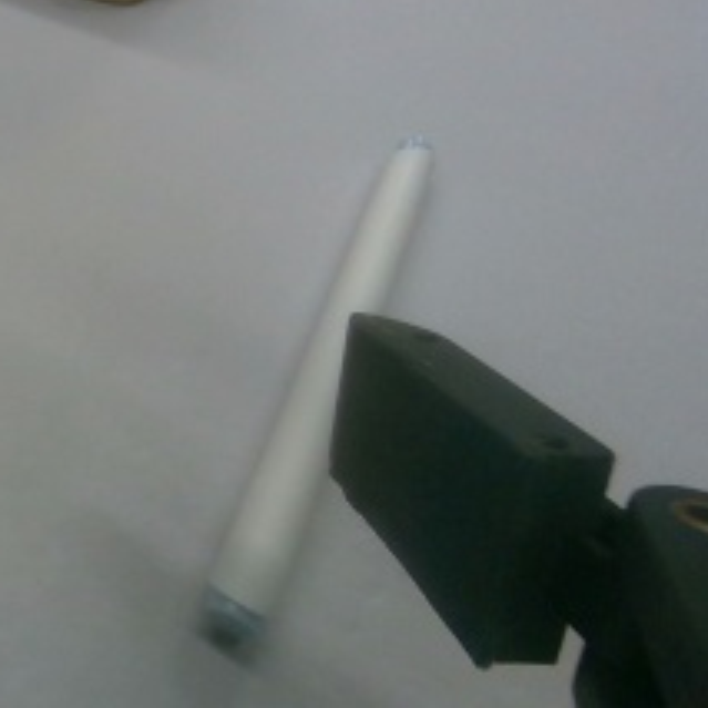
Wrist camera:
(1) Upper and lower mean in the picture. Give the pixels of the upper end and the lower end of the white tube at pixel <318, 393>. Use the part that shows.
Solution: <413, 137> and <222, 645>
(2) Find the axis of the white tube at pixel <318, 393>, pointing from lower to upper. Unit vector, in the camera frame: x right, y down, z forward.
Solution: x=0.24, y=-0.72, z=0.65
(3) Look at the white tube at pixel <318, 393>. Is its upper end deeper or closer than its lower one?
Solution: deeper
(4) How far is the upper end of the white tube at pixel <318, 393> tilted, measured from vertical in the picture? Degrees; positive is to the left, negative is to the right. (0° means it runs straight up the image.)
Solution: -21
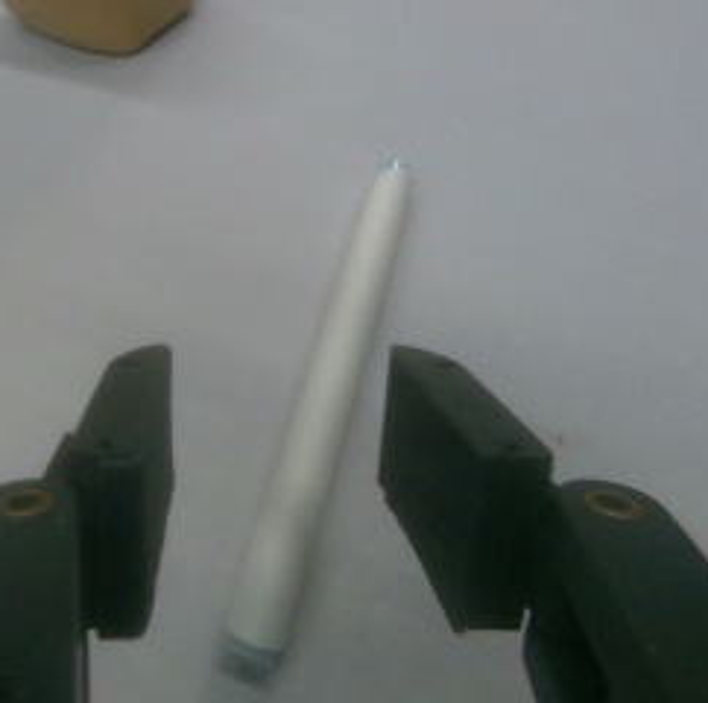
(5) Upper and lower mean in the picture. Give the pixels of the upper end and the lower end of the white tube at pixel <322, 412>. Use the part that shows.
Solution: <398, 162> and <242, 670>
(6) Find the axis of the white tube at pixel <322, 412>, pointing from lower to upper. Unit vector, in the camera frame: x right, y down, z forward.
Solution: x=0.23, y=-0.79, z=0.57
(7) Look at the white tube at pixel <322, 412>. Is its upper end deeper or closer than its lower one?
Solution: deeper
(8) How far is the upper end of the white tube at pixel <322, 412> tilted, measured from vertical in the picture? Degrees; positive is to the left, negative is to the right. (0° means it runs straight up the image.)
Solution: -17
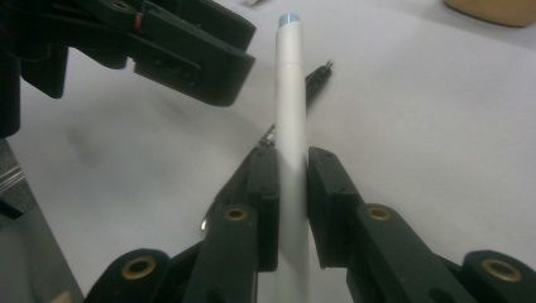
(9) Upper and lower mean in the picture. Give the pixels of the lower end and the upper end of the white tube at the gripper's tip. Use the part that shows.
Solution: <295, 302> and <288, 14>
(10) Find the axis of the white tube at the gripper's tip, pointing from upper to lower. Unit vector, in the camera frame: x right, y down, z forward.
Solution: x=0.00, y=0.97, z=-0.22
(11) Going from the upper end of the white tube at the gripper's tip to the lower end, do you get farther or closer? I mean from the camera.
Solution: closer
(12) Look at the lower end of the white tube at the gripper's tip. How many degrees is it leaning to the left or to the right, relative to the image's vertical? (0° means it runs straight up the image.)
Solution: 1 deg to the right
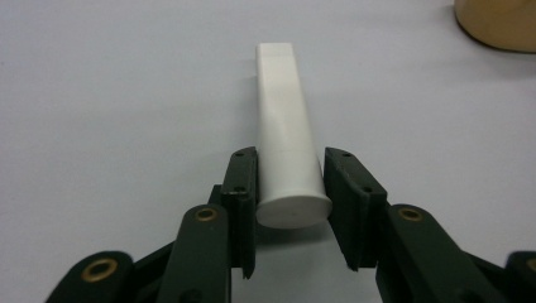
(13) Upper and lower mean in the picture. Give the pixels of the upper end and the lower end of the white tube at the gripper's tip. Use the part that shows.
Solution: <276, 41> and <294, 227>
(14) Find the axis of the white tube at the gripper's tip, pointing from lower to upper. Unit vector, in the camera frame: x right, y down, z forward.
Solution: x=-0.04, y=-0.82, z=0.58
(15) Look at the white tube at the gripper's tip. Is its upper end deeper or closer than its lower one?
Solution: deeper
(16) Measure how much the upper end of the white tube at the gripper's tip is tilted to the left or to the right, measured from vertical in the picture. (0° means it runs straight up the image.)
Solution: 6 deg to the left
